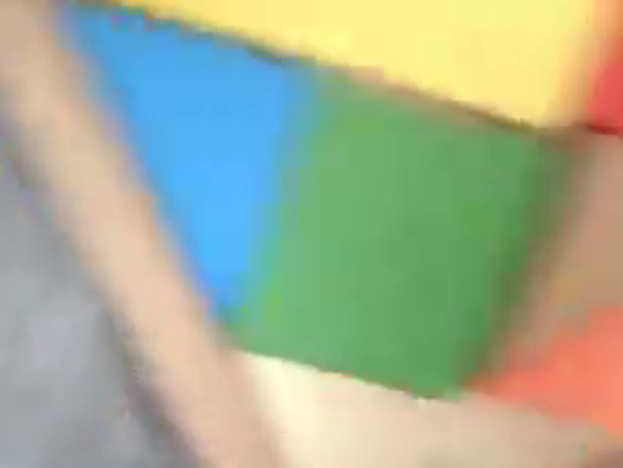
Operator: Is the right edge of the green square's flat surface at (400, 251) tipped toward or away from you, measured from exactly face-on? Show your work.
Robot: Normal (right, down, forward): (0.33, 0.17, -0.93)
Result: Away from me.
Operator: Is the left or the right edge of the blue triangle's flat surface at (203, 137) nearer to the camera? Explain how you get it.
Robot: Normal (right, down, forward): (0.33, 0.14, -0.93)
Result: The left edge.
